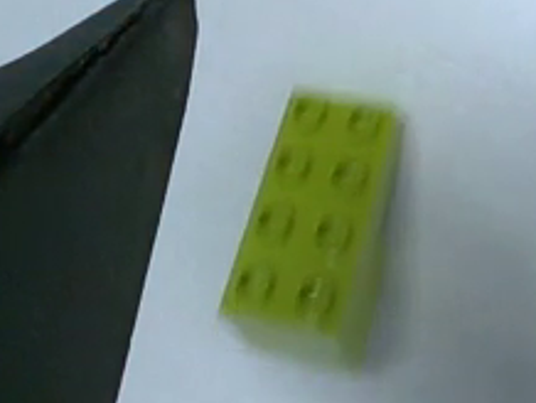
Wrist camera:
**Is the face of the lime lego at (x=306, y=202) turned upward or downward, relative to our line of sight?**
Upward

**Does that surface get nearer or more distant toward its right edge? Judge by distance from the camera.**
Nearer

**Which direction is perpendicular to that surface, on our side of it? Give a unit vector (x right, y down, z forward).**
[-0.22, -0.33, -0.92]

